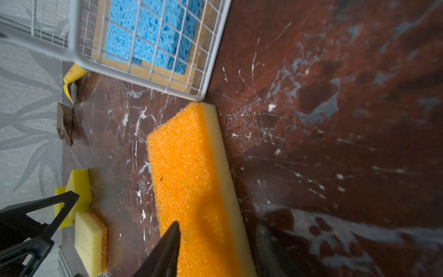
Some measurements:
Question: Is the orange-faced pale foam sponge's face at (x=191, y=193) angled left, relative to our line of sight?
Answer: yes

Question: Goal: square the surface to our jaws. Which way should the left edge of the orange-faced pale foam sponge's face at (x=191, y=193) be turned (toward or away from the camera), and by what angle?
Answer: turn it toward the camera by 40 degrees

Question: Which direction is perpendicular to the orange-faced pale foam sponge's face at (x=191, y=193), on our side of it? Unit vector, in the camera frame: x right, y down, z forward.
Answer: x=-0.61, y=-0.02, z=-0.79

